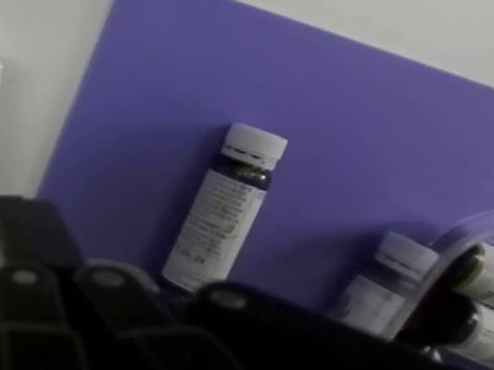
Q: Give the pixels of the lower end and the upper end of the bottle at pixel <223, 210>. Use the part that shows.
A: <186, 290> and <261, 129>
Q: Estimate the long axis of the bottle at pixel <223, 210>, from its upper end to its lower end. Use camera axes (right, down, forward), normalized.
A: [-0.39, 0.92, 0.09]
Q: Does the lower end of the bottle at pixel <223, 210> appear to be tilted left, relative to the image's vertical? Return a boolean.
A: true
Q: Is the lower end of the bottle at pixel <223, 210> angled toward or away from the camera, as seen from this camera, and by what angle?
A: 7 degrees away
